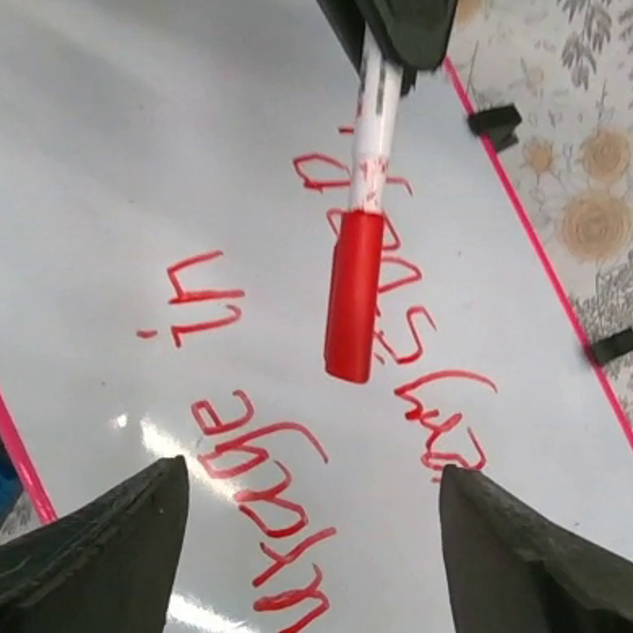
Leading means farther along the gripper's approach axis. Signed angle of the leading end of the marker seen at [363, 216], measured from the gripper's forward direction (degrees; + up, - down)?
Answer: 41
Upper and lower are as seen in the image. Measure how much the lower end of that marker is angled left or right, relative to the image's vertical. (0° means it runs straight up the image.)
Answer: left by 8 degrees
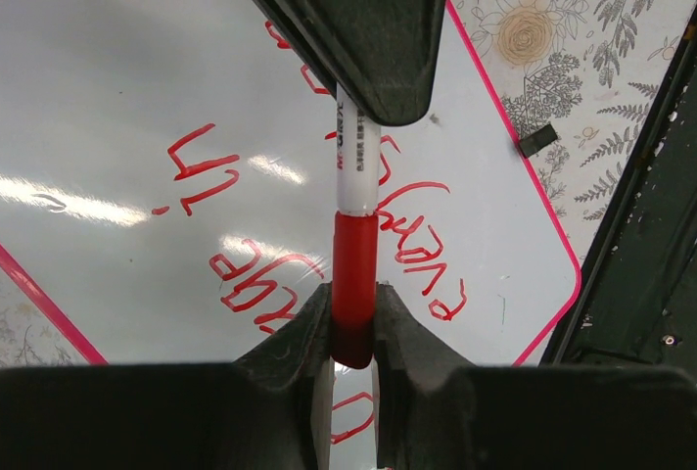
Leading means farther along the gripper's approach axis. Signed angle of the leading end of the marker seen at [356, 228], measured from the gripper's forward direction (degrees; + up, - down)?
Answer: 57
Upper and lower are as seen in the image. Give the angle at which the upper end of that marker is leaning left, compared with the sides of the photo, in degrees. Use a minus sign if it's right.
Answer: -2
